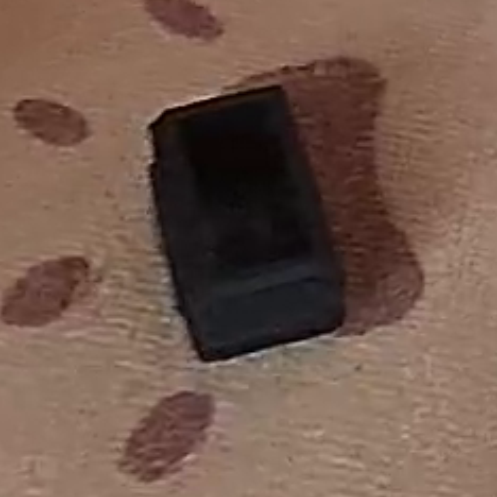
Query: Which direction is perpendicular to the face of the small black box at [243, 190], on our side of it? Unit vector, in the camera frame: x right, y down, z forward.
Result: [0.01, -0.43, -0.90]
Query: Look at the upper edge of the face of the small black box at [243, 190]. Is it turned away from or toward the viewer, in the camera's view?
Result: away
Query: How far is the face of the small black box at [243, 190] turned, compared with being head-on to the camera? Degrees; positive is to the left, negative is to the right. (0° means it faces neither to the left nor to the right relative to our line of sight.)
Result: -1
